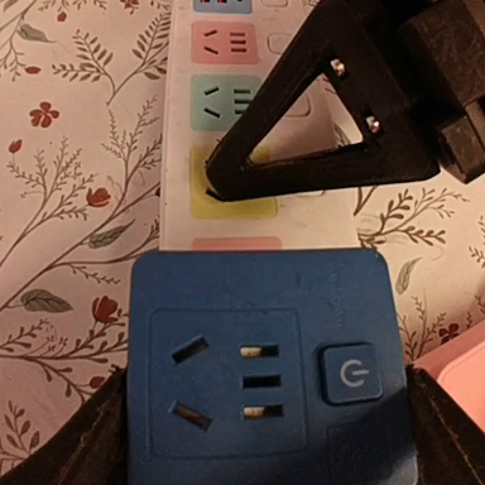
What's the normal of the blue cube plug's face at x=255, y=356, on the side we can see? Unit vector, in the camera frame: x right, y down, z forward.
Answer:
[0.09, -0.43, -0.90]
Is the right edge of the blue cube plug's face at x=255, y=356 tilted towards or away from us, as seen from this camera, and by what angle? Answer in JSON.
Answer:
{"direction": "away", "degrees": 7}
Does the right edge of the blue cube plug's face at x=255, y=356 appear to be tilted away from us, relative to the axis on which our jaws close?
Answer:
yes
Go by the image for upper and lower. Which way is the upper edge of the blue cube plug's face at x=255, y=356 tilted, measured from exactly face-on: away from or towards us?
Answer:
away
